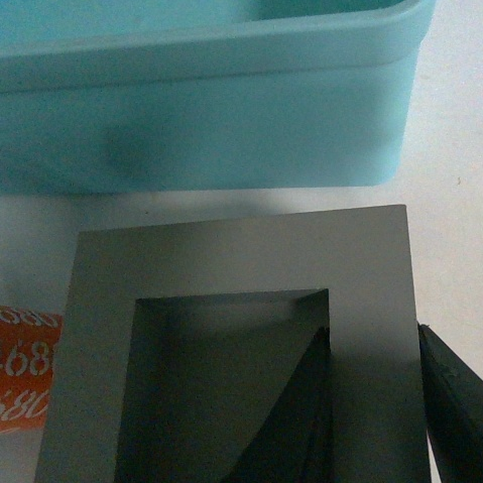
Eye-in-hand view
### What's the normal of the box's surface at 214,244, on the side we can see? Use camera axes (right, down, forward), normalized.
x=-0.32, y=-0.30, z=-0.90

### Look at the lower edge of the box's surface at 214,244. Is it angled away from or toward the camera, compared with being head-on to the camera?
Toward the camera

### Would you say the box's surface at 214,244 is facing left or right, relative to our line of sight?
Left

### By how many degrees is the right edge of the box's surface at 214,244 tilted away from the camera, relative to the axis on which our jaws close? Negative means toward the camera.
-8

